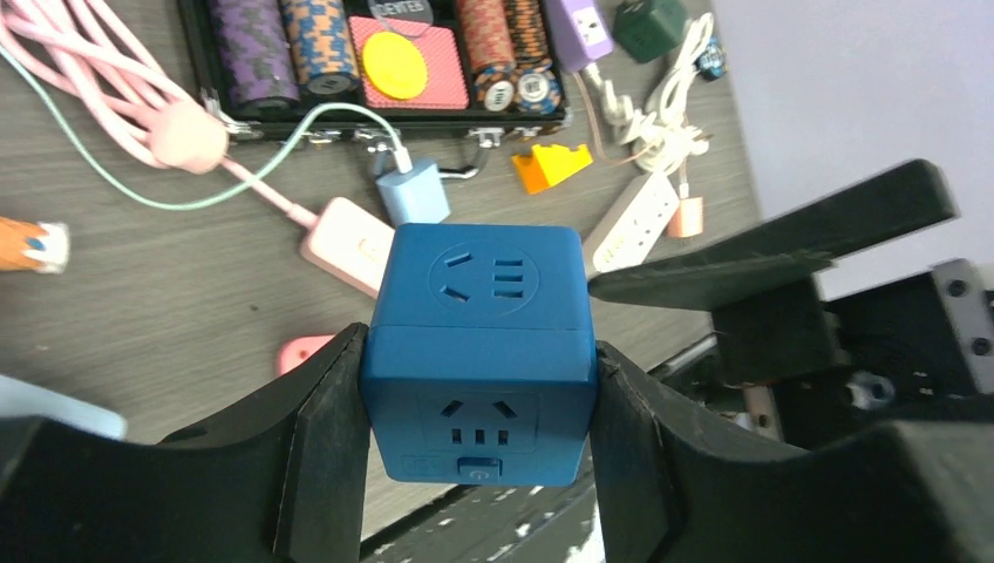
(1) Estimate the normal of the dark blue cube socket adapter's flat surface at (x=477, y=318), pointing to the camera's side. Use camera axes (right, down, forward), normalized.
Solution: x=0.01, y=-0.70, z=-0.72
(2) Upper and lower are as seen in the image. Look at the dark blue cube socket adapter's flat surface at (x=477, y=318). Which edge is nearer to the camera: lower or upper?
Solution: lower
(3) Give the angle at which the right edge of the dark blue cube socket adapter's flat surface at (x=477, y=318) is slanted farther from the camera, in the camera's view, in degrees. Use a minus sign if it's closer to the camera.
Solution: -2
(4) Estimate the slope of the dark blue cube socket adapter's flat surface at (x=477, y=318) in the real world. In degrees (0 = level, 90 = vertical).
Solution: 50 degrees
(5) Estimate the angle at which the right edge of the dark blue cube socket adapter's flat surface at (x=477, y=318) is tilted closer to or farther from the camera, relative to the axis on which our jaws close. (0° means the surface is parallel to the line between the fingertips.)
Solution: 0 degrees
